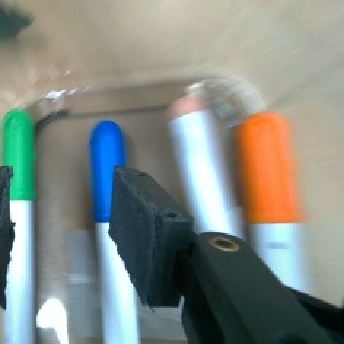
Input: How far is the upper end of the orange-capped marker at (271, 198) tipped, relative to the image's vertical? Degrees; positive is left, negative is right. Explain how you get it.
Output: Ends: upper (258, 113); lower (285, 290)
Result: 9
